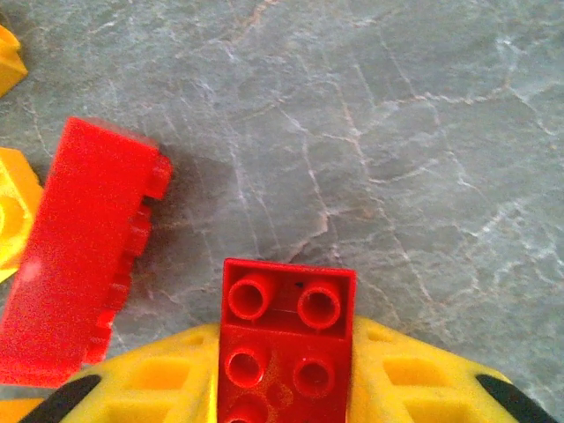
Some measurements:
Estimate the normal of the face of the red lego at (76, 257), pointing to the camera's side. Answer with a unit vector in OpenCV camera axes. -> [0.31, 0.23, -0.92]
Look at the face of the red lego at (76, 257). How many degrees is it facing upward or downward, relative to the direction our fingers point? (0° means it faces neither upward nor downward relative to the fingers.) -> 12 degrees up
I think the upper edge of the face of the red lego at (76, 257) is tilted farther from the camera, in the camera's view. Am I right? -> no
